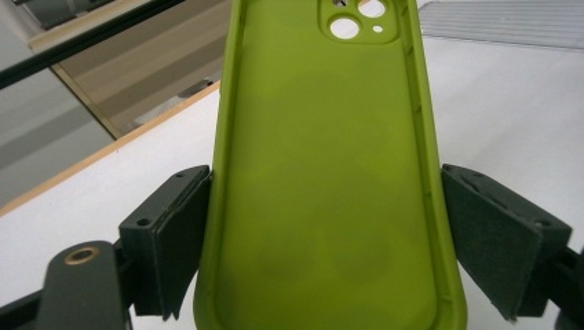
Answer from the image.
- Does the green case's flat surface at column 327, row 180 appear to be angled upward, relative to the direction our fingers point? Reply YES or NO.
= YES
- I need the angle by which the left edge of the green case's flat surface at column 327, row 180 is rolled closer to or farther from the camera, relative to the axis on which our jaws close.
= 0 degrees
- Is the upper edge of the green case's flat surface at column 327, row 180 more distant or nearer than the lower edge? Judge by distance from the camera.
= more distant
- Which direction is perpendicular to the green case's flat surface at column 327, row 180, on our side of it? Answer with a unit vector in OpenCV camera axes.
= (0.00, -0.34, -0.94)
